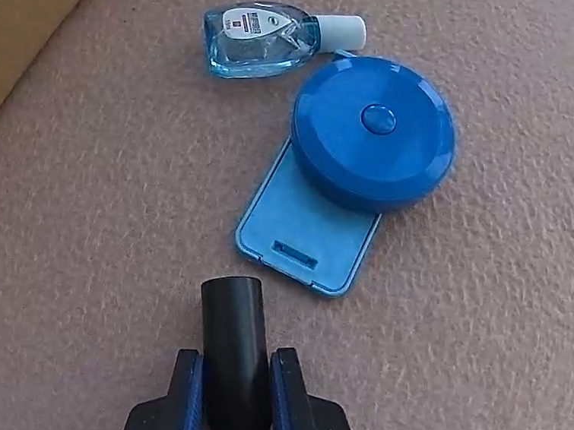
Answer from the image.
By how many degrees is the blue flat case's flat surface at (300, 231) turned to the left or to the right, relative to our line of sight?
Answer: 6° right
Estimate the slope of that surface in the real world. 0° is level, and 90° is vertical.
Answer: 1°
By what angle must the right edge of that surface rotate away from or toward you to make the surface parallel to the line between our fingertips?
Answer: turn it 2° away from me
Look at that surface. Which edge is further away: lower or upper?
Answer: upper
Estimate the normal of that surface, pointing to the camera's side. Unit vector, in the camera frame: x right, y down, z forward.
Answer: (0.06, -0.34, -0.94)
